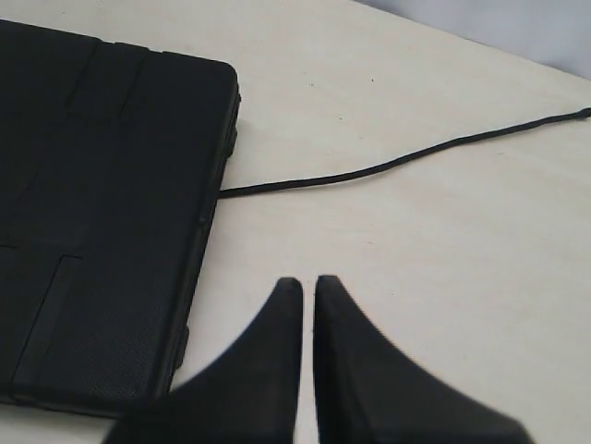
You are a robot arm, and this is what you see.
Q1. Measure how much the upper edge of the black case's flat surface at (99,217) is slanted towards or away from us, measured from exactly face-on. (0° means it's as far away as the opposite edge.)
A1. away by 32 deg

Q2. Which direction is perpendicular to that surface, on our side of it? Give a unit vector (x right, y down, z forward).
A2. x=0.14, y=-0.51, z=-0.85

